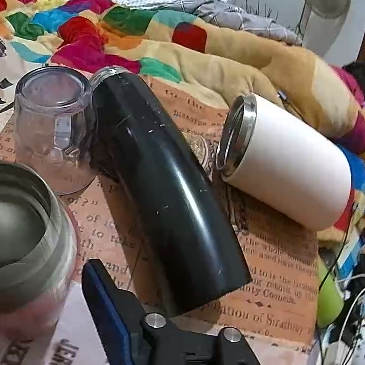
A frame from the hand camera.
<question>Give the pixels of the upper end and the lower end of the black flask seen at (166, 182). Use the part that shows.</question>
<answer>(97, 72) and (215, 301)</answer>
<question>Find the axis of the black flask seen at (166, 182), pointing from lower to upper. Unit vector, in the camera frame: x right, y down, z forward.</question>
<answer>x=-0.46, y=-0.79, z=0.40</answer>
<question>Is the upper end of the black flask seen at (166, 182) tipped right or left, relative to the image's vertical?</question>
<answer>left</answer>
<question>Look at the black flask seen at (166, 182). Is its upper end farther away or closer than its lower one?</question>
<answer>farther away</answer>
